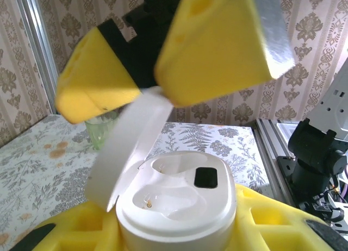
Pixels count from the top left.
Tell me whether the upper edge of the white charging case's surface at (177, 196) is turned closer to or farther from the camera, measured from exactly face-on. farther from the camera
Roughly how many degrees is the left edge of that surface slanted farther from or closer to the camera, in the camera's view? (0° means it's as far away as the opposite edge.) farther from the camera by 3°
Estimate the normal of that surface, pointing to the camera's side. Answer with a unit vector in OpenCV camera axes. [-0.04, -0.94, -0.34]
